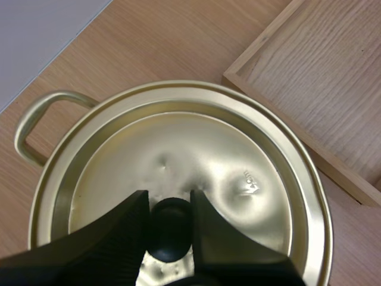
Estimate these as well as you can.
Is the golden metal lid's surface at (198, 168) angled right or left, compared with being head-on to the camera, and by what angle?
Left by 5 deg.
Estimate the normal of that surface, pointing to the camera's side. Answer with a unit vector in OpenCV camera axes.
(-0.12, -0.09, -0.99)
